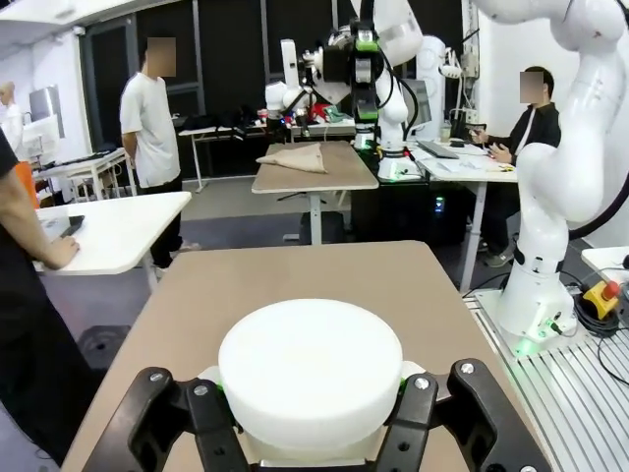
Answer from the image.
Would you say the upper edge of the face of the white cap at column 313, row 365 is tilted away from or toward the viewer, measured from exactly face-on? Away from the viewer.
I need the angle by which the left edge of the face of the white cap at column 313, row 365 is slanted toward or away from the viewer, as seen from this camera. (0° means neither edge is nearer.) 4 degrees away from the viewer.
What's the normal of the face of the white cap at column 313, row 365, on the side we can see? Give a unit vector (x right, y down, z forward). (-0.04, -0.89, -0.45)
